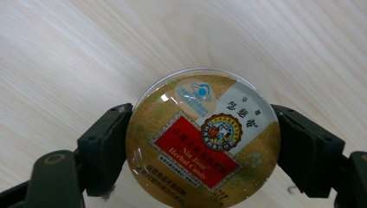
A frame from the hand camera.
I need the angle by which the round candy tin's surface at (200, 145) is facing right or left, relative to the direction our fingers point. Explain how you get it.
Normal (right, down, forward): [0.01, 0.27, -0.96]
Fingers: [-0.01, -0.31, 0.95]
Result: 0 deg
